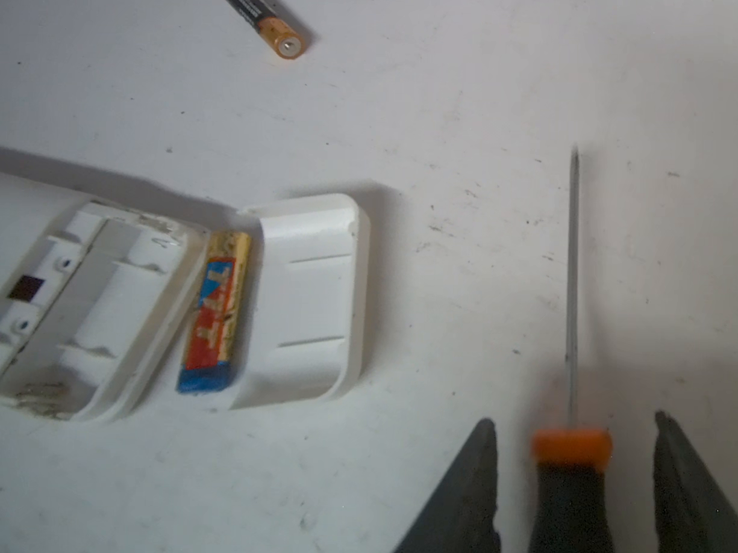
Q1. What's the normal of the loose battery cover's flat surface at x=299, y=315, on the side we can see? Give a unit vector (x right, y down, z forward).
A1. (-0.48, -0.21, -0.85)

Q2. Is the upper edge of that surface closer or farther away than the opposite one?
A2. Farther away

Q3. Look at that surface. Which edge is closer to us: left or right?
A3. Right

